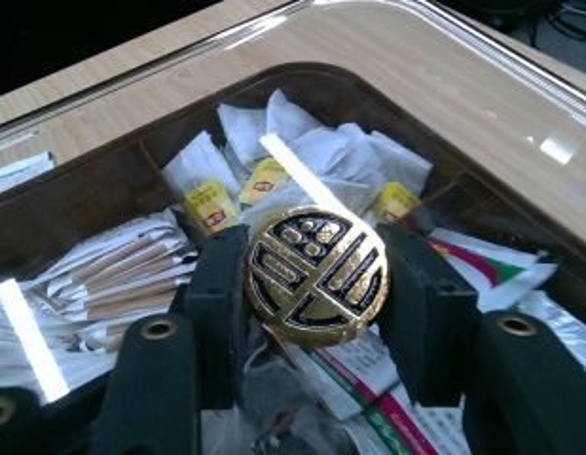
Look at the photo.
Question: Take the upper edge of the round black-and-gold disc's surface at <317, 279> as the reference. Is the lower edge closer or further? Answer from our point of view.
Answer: Closer.

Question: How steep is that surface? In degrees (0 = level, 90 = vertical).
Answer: 3 deg.

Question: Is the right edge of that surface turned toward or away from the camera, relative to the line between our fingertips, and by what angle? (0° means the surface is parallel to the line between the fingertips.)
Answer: 5 deg toward.

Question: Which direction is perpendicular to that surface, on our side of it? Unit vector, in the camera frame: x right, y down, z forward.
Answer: [-0.04, -0.52, -0.85]

